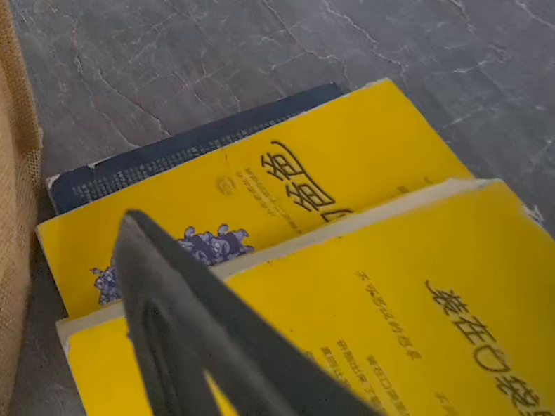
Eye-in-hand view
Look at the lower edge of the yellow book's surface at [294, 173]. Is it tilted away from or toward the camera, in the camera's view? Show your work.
Normal (right, down, forward): x=0.34, y=-0.10, z=-0.94
Result: Toward.
